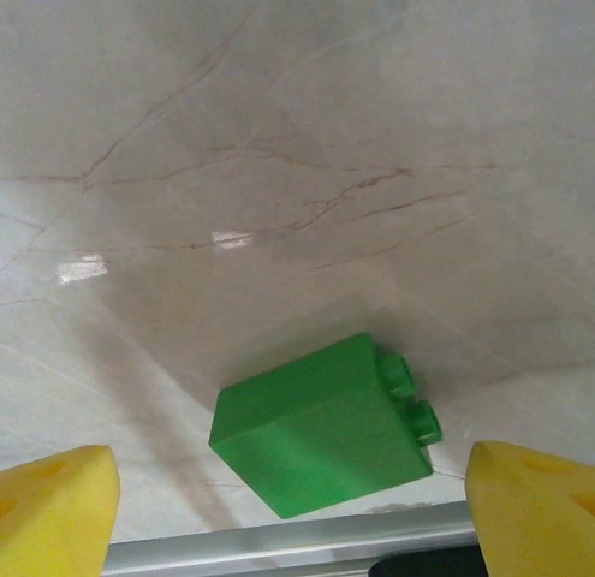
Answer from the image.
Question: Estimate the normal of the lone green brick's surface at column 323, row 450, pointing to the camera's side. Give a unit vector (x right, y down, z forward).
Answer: (-0.03, 0.50, -0.87)

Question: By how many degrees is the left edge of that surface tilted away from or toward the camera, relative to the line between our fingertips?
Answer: 3 degrees away from the camera

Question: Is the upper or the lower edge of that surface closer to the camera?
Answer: the upper edge

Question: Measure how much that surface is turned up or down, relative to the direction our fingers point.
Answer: 4 degrees down

